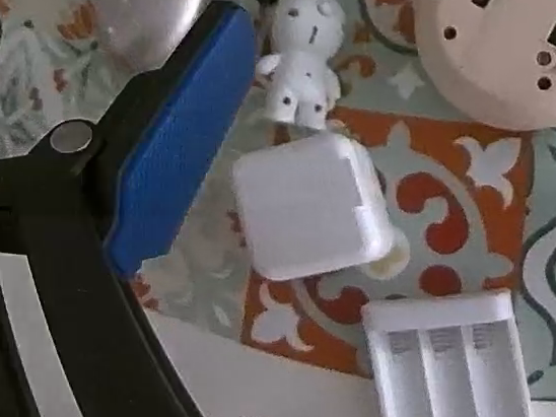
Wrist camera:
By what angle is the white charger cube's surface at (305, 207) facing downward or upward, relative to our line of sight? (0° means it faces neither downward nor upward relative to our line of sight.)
0 deg

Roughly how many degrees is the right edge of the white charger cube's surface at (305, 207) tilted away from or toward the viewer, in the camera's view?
20 deg toward

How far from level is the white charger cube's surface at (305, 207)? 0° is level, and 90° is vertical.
2 deg

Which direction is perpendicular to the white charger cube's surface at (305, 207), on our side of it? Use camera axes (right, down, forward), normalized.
(-0.37, 0.00, -0.93)

